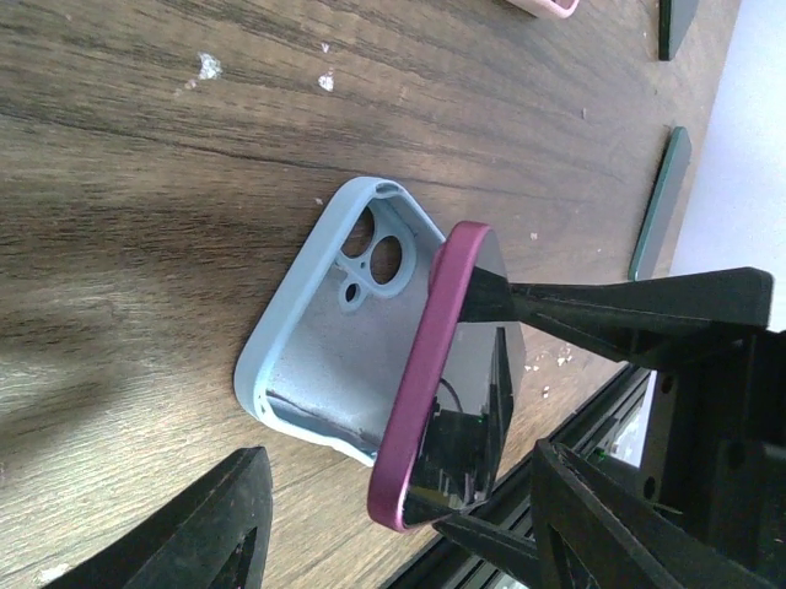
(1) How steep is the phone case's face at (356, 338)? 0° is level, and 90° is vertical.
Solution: 4°
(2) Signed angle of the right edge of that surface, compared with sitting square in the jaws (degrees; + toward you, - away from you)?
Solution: -49
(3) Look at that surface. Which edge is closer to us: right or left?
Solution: left
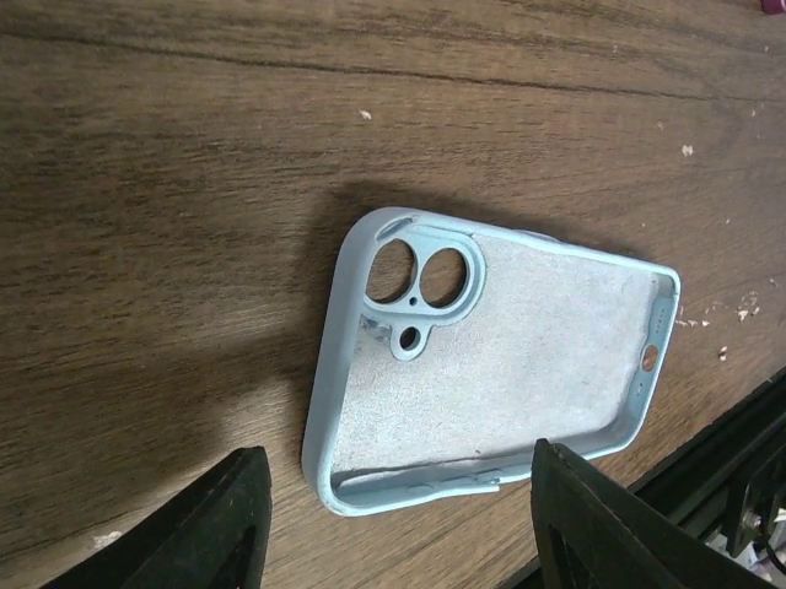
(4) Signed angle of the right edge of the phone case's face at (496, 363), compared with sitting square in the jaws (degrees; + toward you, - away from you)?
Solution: -35
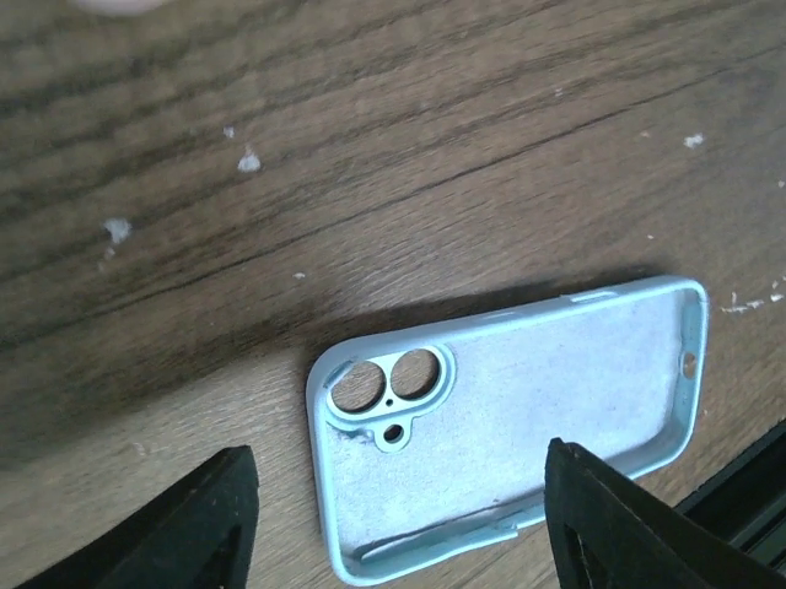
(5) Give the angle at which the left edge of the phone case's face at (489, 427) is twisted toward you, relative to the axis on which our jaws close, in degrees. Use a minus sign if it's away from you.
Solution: 24
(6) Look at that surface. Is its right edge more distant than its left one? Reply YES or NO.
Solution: YES
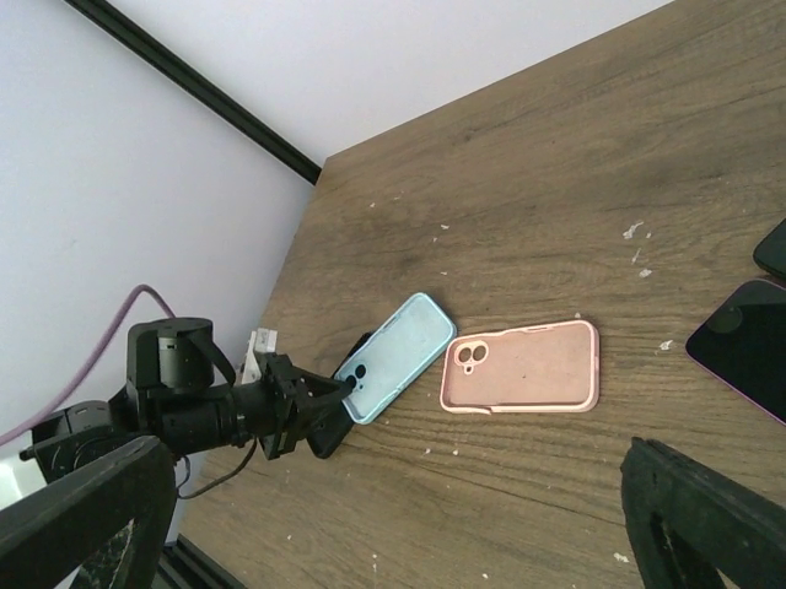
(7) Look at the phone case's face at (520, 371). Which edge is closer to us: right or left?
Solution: right
